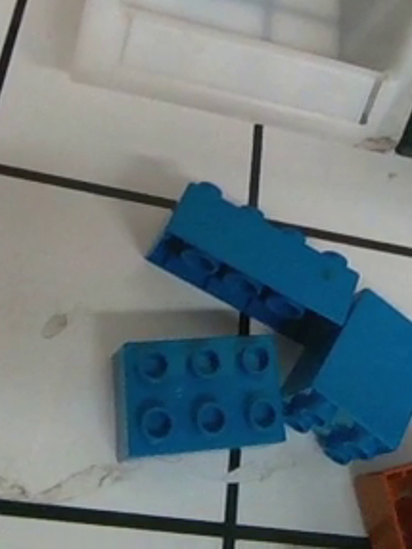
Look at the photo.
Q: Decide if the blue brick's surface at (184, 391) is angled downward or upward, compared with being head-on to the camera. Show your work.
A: Normal (right, down, forward): x=0.26, y=-0.28, z=-0.93
Result: up
